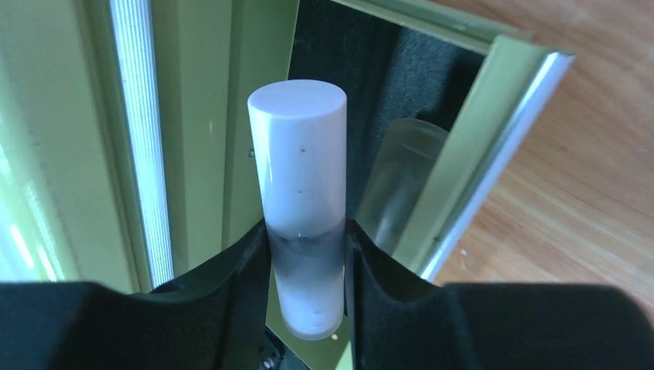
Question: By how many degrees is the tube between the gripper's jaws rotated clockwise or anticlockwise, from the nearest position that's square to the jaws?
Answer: anticlockwise by 1 degree

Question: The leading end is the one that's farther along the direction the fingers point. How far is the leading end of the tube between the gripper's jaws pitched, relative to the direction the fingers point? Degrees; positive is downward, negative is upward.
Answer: -74

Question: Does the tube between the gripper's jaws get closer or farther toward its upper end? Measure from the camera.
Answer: closer

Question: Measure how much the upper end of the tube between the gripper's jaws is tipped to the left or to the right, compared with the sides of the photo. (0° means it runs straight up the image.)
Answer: to the left by 4 degrees

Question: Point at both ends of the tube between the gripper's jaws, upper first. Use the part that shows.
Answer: x=295, y=80 and x=313, y=340

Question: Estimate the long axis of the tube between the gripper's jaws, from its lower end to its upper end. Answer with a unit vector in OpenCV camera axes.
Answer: (-0.02, -0.83, -0.56)

